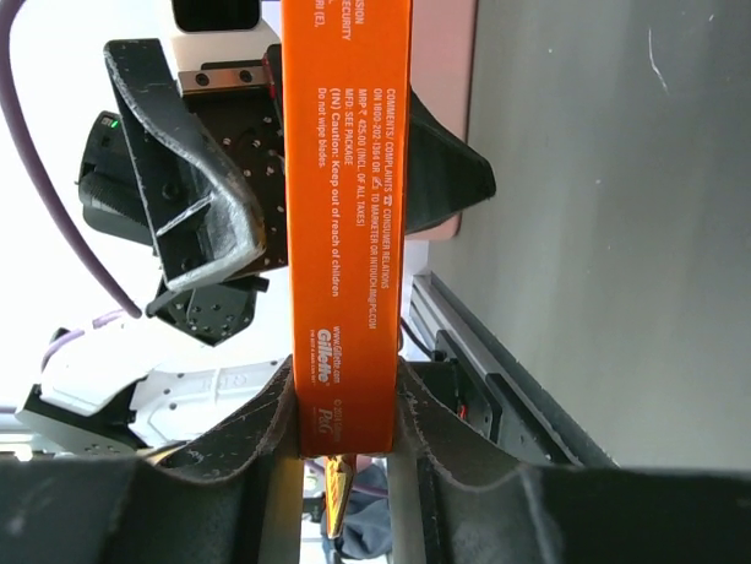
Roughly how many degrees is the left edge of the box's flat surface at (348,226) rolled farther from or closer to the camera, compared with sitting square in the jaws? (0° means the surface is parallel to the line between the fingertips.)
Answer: 4 degrees closer
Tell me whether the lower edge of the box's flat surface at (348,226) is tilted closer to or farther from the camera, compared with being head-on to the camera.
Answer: farther
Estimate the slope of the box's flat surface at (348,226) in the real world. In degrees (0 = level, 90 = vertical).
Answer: 89 degrees
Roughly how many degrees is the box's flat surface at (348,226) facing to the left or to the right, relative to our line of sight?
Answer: 3 degrees right
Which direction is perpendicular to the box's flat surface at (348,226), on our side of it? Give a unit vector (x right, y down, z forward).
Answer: x=0.10, y=0.29, z=-0.95
